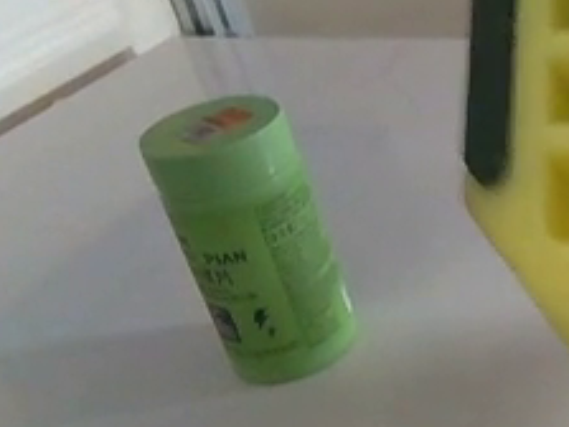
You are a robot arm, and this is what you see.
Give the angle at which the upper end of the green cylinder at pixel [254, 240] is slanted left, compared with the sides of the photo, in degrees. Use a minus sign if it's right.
19
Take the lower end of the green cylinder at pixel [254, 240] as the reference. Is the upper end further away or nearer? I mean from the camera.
nearer
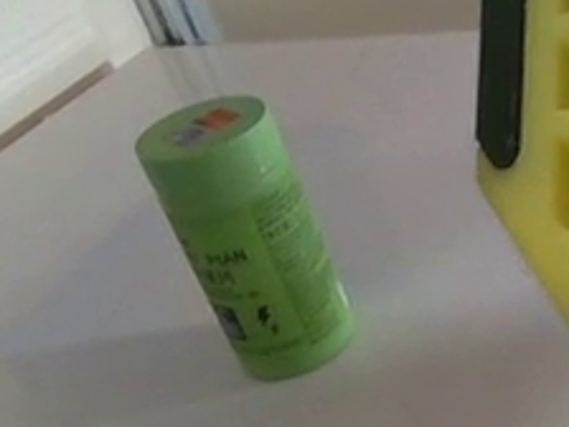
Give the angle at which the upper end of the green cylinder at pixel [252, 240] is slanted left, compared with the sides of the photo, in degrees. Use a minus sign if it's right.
24
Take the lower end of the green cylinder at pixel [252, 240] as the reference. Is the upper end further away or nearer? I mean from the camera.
nearer
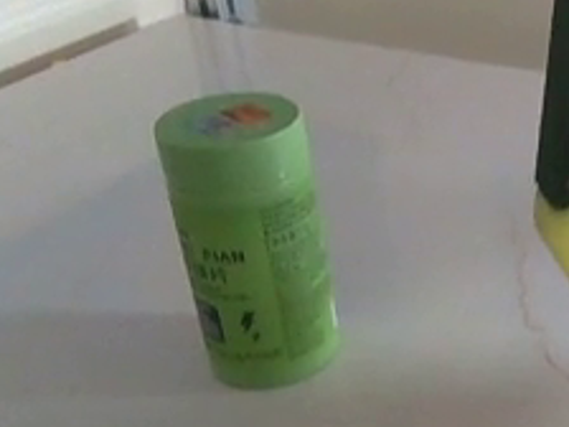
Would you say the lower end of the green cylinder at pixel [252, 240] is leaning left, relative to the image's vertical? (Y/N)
N
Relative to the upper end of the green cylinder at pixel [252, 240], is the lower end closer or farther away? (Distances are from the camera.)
farther away
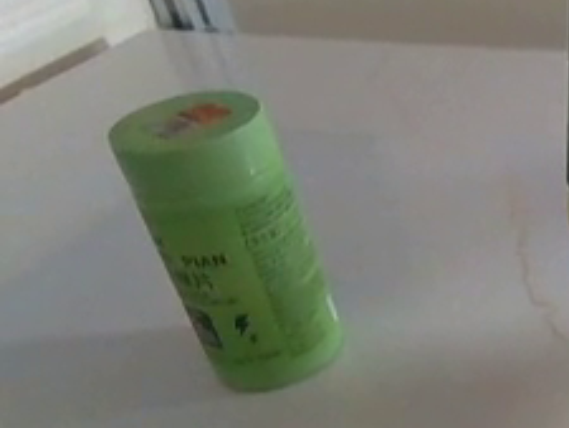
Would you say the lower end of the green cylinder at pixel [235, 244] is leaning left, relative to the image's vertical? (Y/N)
N
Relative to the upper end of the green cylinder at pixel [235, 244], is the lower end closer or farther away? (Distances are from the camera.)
farther away
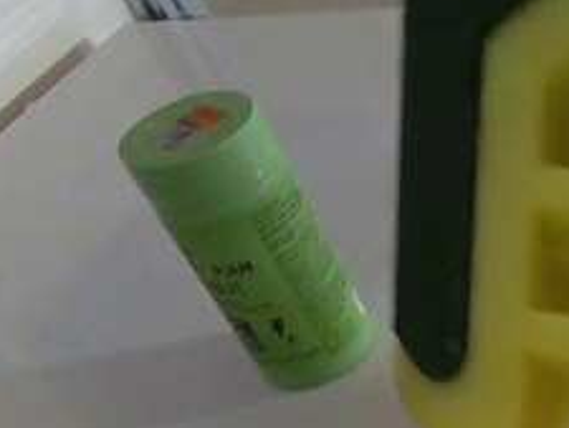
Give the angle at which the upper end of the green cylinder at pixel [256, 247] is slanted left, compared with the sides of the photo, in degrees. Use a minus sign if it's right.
32
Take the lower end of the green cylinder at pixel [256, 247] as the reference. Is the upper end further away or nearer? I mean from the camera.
nearer
